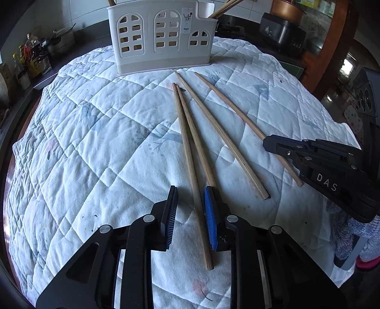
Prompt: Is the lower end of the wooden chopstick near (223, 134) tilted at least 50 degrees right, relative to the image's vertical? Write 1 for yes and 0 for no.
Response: 0

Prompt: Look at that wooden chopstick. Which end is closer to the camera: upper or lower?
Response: Lower.

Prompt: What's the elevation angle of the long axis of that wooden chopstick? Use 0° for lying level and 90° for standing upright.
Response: 1 degree.

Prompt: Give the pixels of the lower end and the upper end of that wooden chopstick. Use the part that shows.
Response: (265, 199) and (174, 72)

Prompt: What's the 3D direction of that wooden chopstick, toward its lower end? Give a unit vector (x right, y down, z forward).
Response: x=0.42, y=0.79, z=-0.46

